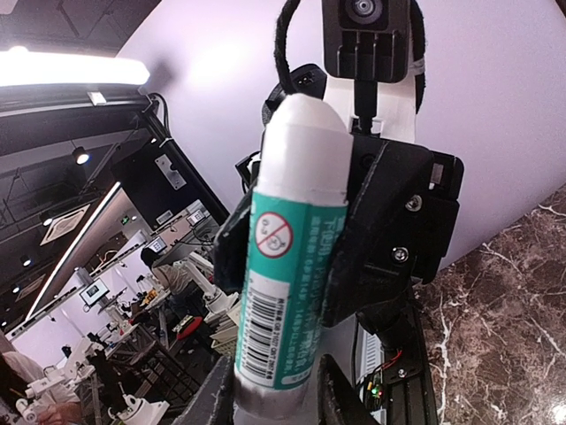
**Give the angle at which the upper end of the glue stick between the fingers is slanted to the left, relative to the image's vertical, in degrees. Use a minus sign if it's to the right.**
-9

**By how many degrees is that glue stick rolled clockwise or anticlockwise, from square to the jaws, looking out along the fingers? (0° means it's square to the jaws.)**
8° clockwise

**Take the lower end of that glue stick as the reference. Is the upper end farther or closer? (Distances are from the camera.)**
closer

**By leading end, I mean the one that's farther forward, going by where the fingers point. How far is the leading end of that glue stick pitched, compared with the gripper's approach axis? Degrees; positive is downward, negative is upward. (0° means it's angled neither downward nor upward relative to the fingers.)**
-74

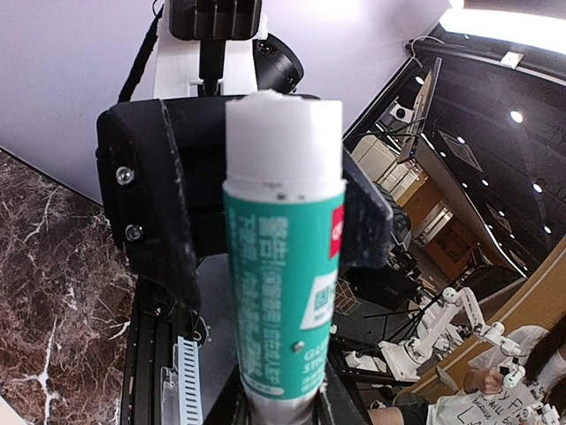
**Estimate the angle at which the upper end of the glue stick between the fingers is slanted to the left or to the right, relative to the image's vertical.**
1° to the right

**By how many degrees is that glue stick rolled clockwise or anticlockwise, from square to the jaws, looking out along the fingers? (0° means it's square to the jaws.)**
2° clockwise

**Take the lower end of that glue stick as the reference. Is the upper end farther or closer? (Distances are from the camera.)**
closer

